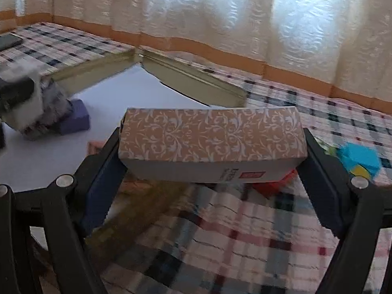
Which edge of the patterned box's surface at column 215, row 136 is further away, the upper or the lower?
upper
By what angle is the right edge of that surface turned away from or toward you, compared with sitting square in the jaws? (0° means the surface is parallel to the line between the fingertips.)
3° away
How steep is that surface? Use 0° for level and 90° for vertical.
29°
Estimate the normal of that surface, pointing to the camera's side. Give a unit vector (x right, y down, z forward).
x=0.00, y=-0.37, z=-0.93
